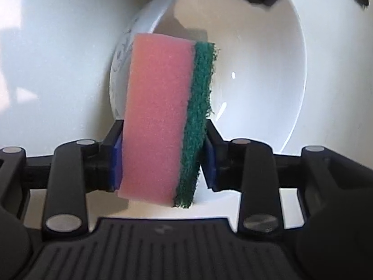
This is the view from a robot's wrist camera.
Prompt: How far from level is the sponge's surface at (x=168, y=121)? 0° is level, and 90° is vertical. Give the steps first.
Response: Normal (right, down, forward): [-0.01, 0.19, -0.98]
Up: [0.58, 0.31, -0.75]
Result: 38 deg

